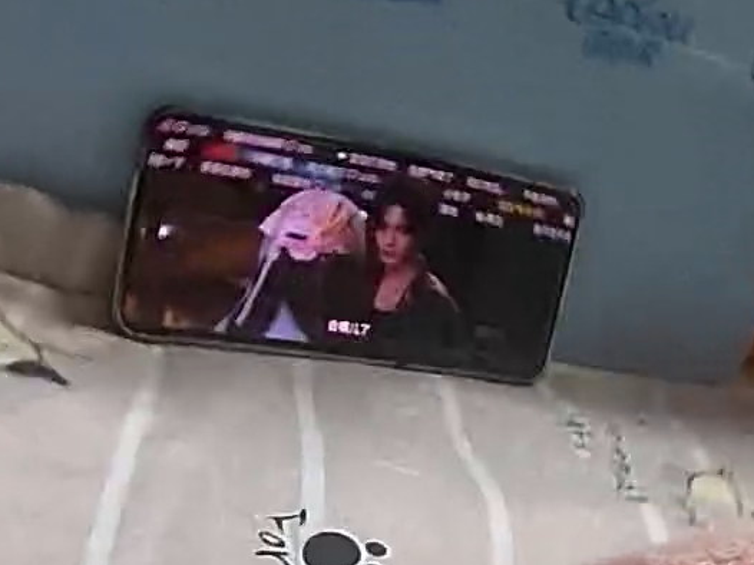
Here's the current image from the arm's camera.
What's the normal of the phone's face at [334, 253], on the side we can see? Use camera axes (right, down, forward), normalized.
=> [0.36, 0.11, -0.93]
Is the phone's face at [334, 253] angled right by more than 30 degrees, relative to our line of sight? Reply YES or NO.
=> NO
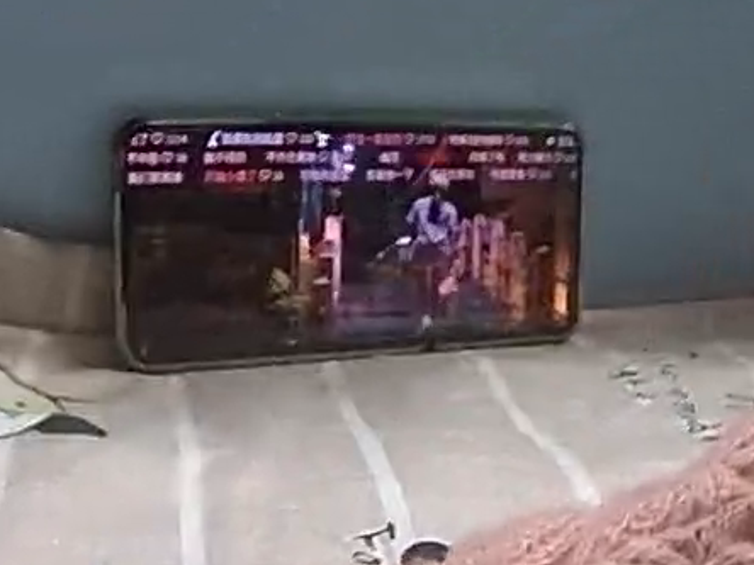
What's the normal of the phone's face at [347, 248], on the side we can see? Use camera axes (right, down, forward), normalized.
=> [0.41, 0.05, -0.91]
